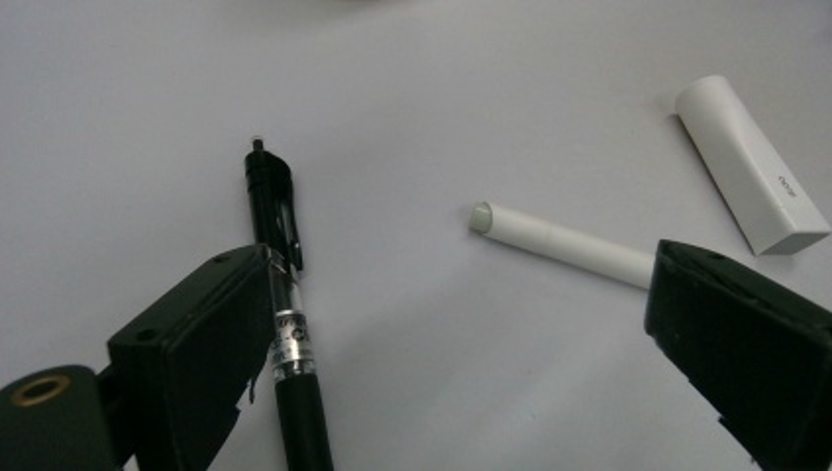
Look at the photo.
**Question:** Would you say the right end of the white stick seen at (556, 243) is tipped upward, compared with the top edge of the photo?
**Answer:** Nope

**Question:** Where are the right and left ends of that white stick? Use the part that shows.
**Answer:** (654, 274) and (470, 215)

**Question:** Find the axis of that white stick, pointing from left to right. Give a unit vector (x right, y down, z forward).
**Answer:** x=0.95, y=0.30, z=-0.01

